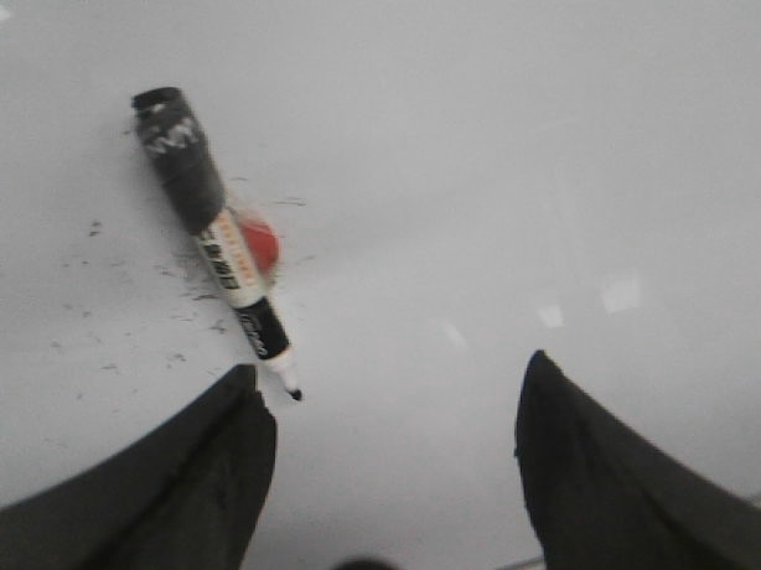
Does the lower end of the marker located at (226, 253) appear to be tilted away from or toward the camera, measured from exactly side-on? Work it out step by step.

Ends: lower (298, 400); upper (147, 92)
Axis, upper to lower (right, down, forward): x=0.25, y=0.78, z=0.58
Result: away

